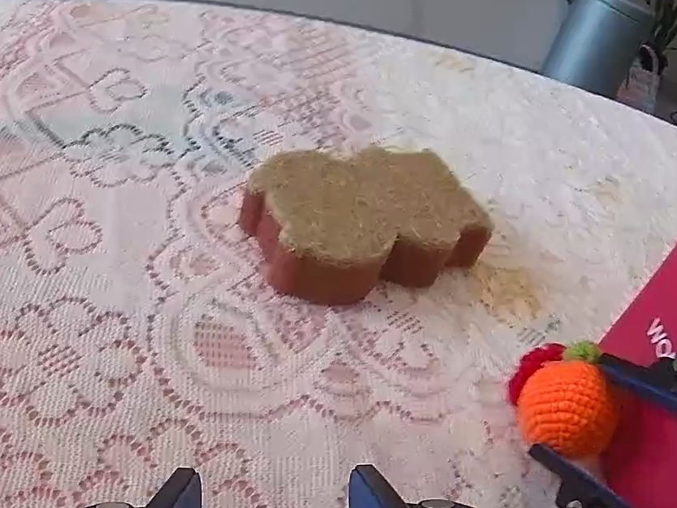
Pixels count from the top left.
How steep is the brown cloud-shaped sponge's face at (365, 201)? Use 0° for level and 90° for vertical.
2°.

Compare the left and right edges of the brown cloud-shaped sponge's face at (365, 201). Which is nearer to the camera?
The left edge.

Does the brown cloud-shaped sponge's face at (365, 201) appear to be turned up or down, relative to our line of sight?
Up.

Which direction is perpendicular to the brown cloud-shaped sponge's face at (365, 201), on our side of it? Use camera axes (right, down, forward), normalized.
[0.27, -0.69, -0.67]

